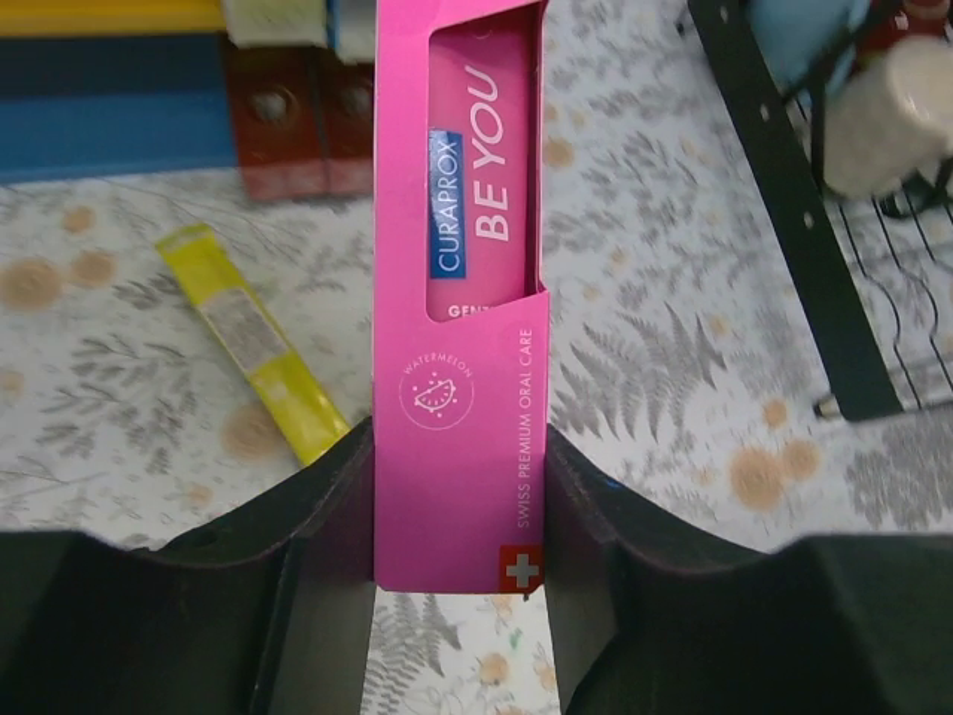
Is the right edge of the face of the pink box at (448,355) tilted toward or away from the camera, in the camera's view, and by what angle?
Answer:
0°.
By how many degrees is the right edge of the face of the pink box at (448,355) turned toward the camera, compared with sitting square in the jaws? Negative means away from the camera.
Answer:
-2
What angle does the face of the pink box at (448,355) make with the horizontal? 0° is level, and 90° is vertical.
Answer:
16°.
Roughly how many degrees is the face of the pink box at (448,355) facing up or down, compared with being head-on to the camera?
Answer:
Up by 1°.
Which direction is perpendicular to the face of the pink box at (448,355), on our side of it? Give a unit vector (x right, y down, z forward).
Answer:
[0.05, -0.01, -1.00]
